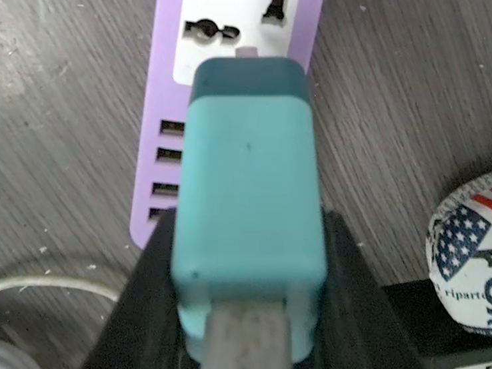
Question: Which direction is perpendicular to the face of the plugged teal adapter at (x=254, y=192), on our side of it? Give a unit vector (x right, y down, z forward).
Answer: (0.08, -0.41, -0.91)

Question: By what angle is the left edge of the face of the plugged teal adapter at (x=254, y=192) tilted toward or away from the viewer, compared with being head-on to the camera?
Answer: toward the viewer by 6 degrees

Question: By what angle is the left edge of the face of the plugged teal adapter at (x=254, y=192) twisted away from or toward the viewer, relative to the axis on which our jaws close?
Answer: toward the viewer by 6 degrees

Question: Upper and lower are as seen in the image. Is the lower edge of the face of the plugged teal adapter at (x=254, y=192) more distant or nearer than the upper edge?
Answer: nearer

